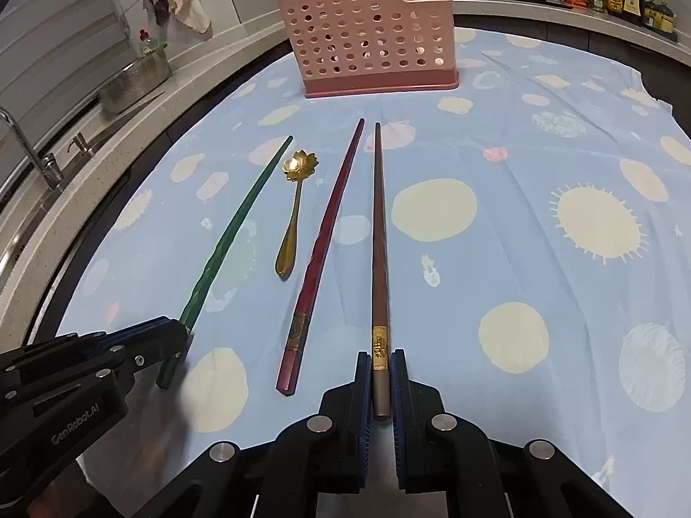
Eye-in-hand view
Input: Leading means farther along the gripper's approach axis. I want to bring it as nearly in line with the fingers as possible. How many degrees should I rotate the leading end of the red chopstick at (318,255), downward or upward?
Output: Turn it 42° down
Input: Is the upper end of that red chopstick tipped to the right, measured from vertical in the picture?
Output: Yes
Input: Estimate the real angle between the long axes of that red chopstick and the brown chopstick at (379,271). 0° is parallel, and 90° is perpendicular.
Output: 8°
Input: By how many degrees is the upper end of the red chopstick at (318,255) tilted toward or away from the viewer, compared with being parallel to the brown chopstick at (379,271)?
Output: 5° toward
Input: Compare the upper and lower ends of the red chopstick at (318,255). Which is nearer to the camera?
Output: Lower
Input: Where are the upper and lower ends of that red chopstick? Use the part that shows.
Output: (362,118) and (284,394)
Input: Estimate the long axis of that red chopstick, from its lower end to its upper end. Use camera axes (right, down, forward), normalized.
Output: [0.17, -0.78, 0.60]
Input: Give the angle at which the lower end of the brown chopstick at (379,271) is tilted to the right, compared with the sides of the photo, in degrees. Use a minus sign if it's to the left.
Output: 1
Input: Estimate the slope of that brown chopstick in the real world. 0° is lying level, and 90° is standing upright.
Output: 3°
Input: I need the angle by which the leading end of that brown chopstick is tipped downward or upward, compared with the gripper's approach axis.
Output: 38° up
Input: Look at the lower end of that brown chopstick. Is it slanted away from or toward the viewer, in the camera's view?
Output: Toward
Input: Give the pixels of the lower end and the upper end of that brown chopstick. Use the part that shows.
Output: (381,420) and (377,123)
